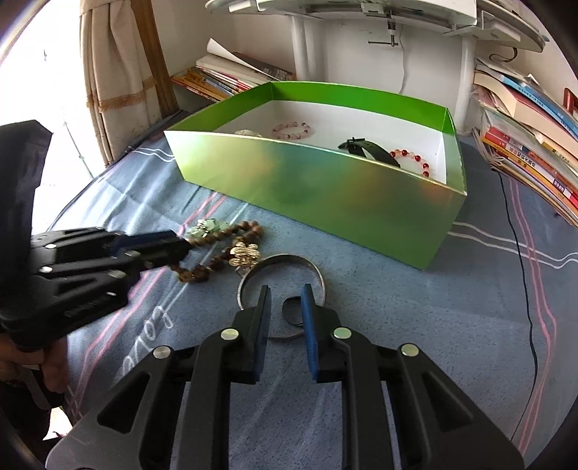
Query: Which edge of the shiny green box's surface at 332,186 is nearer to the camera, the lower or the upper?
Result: the upper edge
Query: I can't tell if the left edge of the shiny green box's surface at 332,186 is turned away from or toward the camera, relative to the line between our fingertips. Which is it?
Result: away from the camera
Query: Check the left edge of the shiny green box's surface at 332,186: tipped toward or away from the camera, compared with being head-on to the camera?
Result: away from the camera
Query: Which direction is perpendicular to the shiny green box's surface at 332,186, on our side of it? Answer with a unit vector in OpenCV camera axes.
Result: x=-0.53, y=0.68, z=-0.51
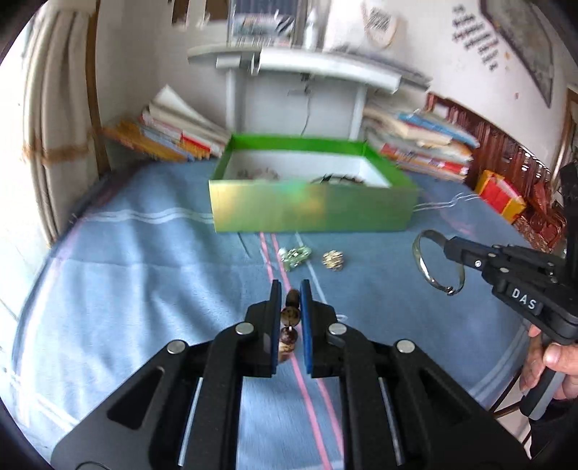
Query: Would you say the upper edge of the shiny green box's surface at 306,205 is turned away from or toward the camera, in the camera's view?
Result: toward the camera
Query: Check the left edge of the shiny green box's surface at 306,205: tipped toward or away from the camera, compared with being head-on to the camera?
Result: toward the camera
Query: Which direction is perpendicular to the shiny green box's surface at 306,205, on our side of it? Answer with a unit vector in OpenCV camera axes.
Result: x=0.10, y=0.66, z=-0.75
